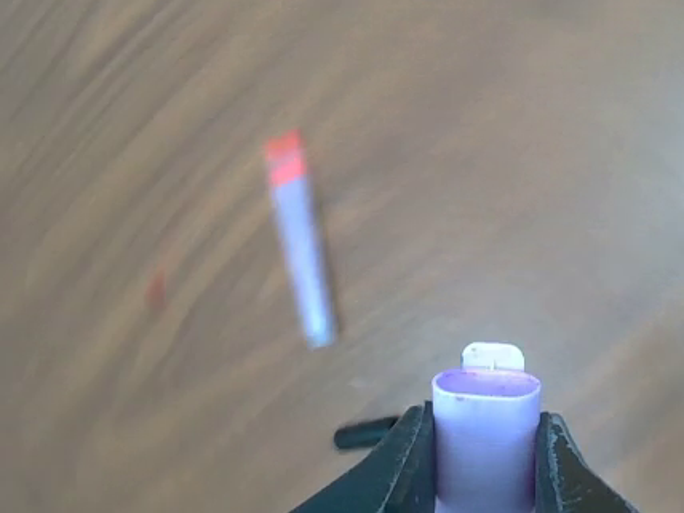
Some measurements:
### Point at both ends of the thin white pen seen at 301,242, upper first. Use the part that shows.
278,131 and 323,346

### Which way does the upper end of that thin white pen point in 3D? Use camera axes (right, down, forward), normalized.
[-0.19, -0.95, 0.26]

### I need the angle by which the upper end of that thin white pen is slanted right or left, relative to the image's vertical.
left by 12°

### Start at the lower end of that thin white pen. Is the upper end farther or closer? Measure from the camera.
farther

